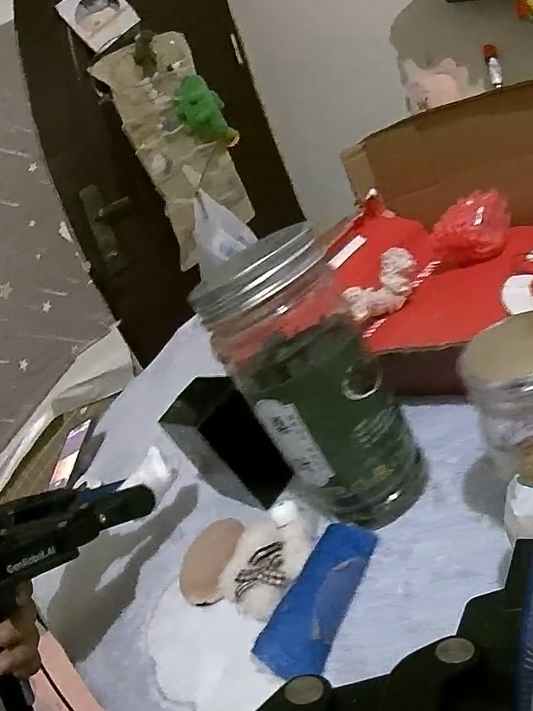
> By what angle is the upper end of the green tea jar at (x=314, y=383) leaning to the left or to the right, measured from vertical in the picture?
28 degrees left
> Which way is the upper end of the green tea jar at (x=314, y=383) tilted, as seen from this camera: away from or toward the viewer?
toward
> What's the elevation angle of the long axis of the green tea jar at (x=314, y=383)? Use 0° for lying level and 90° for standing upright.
86 degrees
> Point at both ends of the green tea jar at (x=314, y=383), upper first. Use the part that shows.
(x=248, y=241) and (x=394, y=519)
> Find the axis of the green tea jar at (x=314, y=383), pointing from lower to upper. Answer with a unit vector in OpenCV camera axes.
x=-0.48, y=-0.83, z=-0.27
